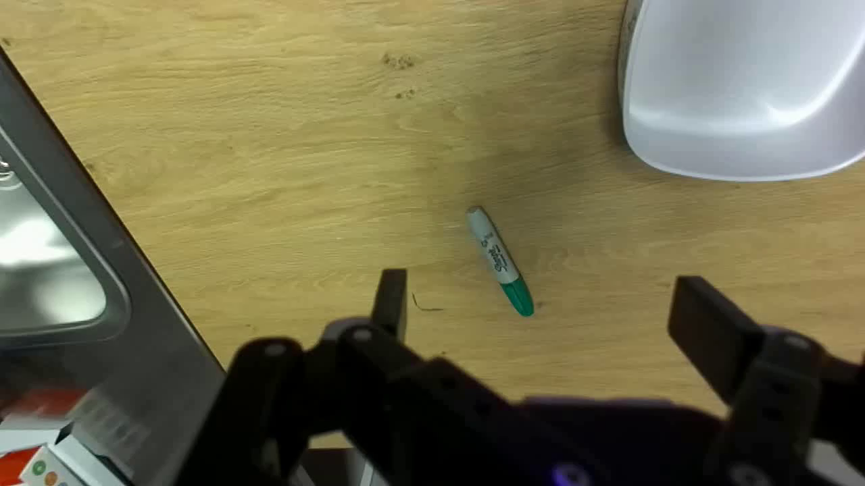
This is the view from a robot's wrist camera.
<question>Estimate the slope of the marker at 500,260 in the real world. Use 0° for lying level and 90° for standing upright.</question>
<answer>0 degrees</answer>
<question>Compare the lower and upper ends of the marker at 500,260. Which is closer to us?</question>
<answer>the upper end</answer>
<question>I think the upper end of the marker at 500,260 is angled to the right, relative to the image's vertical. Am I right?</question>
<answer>no</answer>
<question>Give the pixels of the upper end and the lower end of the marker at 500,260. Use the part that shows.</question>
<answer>471,207 and 530,315</answer>
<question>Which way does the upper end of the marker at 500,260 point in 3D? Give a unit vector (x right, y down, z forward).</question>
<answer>[-0.46, -0.74, -0.48]</answer>
